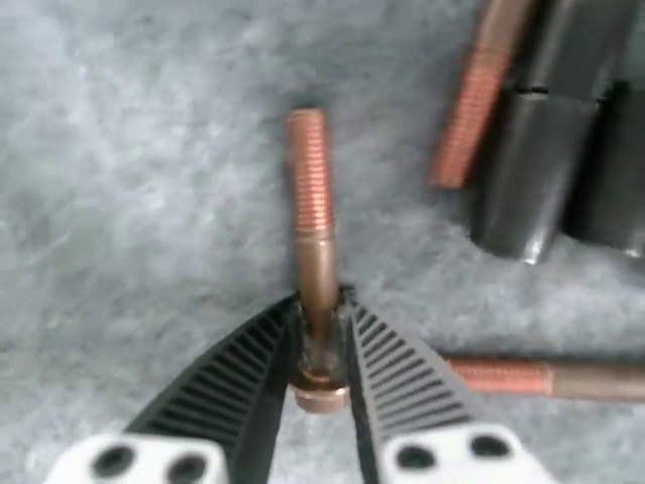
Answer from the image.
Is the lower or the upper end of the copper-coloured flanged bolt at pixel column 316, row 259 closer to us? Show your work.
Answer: Ends: upper column 309, row 108; lower column 323, row 413
Axis, lower to upper (right, down, forward): (-0.05, -0.98, -0.17)
Result: upper
